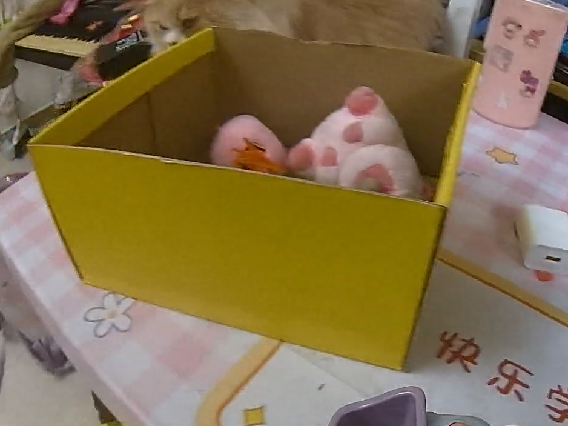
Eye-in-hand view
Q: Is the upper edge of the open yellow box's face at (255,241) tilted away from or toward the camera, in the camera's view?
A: Toward
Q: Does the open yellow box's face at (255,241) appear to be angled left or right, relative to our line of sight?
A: Left
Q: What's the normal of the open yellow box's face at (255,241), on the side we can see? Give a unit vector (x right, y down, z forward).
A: x=-0.37, y=0.59, z=-0.71
